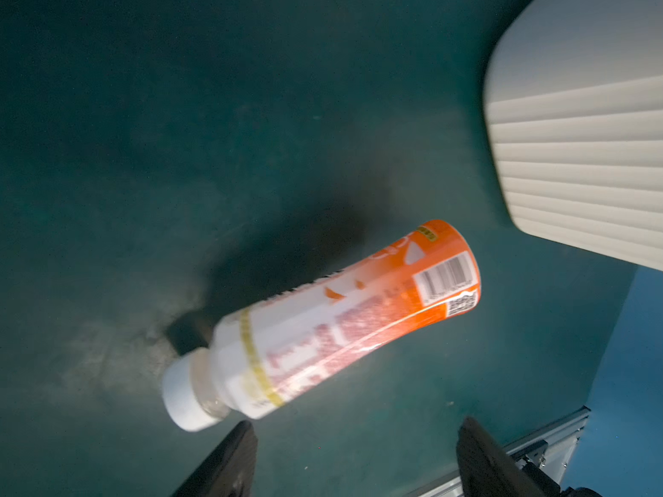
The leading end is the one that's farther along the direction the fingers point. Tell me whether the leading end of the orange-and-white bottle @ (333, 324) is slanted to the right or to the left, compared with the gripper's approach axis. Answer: to the right
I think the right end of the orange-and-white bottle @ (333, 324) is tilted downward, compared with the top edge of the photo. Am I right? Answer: no
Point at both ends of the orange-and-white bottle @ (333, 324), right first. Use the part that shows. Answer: (472, 253) and (166, 410)
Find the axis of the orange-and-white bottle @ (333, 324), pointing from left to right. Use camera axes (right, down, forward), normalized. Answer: x=0.91, y=-0.41, z=0.04
